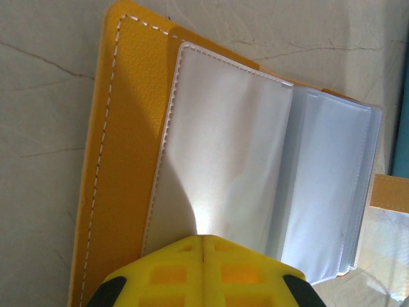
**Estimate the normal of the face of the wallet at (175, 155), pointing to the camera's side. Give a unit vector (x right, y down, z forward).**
[0.52, 0.16, -0.84]

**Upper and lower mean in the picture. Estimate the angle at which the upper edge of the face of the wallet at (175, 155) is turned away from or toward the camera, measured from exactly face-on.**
toward by 11 deg

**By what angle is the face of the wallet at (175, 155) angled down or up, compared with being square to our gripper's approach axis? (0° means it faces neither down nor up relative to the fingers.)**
up by 14 deg

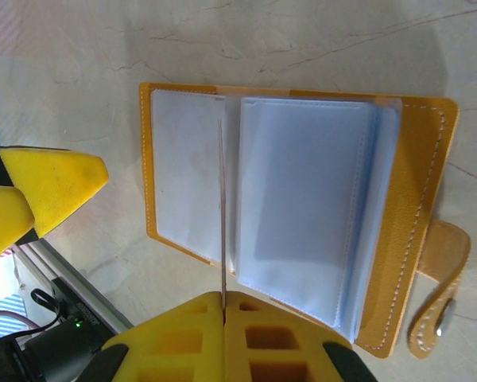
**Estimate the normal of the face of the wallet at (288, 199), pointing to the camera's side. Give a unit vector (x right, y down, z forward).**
[-0.64, 0.22, -0.73]

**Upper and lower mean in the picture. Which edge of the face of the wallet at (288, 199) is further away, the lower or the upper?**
lower

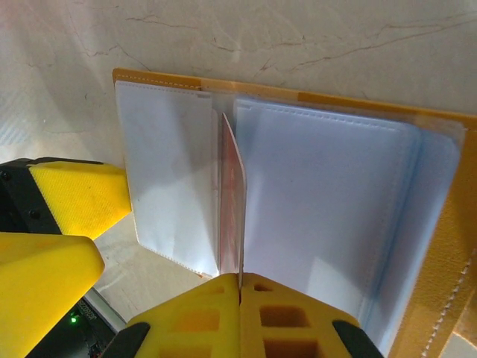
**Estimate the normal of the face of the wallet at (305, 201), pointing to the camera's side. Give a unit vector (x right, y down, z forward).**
[-0.57, 0.32, -0.75]

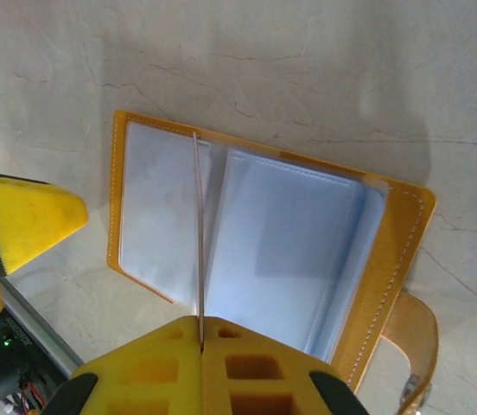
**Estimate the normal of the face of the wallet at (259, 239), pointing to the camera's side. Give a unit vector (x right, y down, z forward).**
[-0.52, 0.18, -0.84]

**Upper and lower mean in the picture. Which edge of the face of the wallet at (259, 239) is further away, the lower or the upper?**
lower

